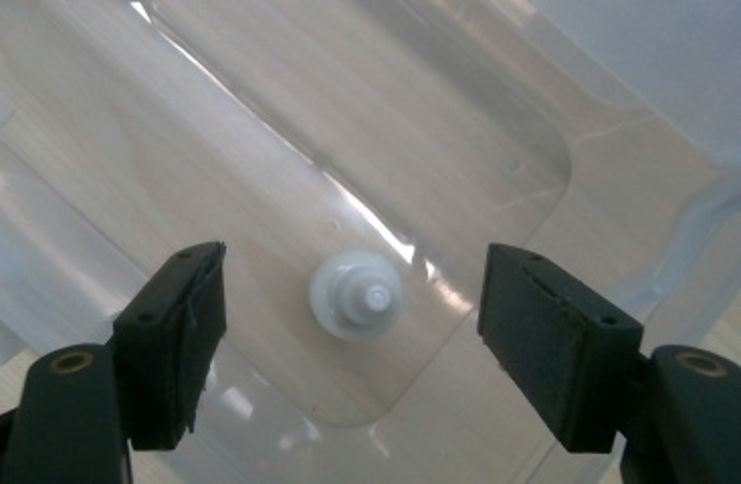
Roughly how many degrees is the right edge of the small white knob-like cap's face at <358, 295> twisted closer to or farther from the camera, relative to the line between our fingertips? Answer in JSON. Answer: {"direction": "farther", "degrees": 3}
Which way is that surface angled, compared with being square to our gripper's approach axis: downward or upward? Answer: Up
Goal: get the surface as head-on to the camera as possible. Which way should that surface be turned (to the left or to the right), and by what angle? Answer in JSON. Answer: {"turn": "left", "degrees": 10}
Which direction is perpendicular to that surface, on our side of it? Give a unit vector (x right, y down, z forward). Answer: x=0.19, y=-0.09, z=-0.98
